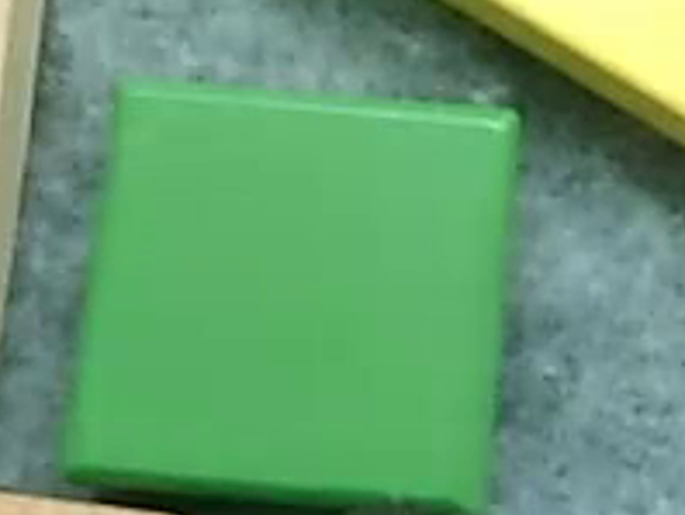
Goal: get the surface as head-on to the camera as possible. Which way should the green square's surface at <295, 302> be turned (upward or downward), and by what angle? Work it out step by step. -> Normal (right, down, forward): (-0.12, -0.20, -0.97)
Result: turn it down by 10°
